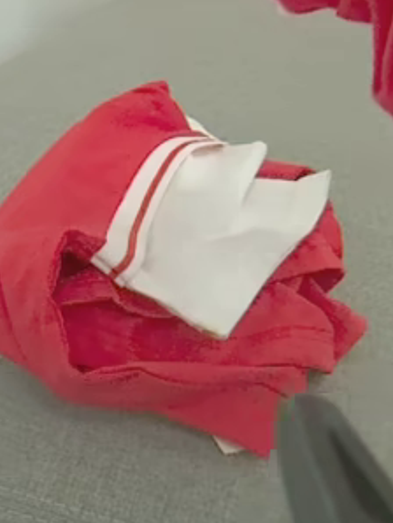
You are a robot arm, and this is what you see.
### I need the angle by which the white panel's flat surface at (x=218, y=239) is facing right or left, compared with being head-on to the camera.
left by 2°

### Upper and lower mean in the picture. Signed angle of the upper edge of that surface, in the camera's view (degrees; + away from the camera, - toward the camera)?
51

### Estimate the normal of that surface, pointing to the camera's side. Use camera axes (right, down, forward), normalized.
(-0.04, -0.76, -0.65)

